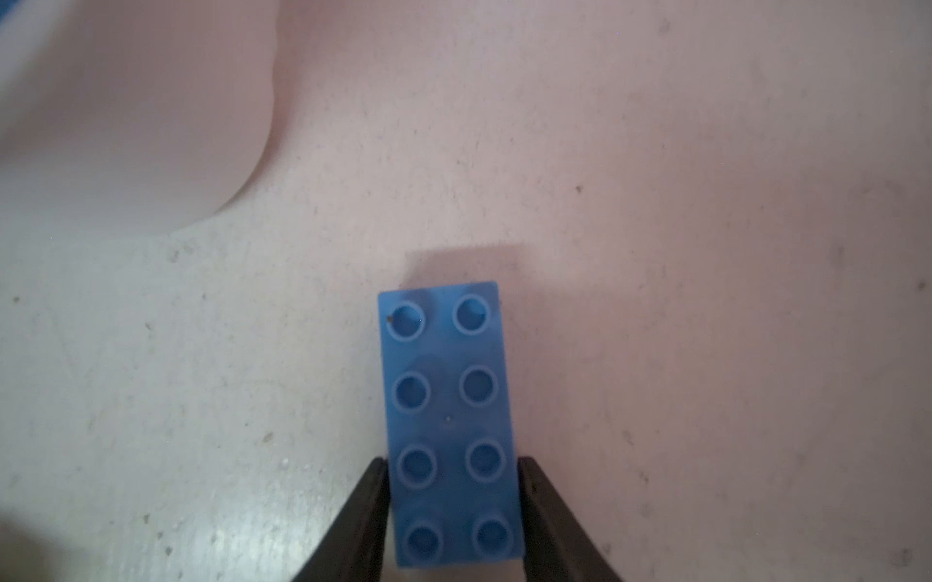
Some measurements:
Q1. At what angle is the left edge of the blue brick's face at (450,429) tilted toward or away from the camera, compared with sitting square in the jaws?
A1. Away from the camera by 2°.

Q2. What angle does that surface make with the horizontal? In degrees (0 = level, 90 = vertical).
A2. 3°.

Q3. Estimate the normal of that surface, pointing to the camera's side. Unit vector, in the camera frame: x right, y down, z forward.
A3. (0.03, -0.12, -0.99)

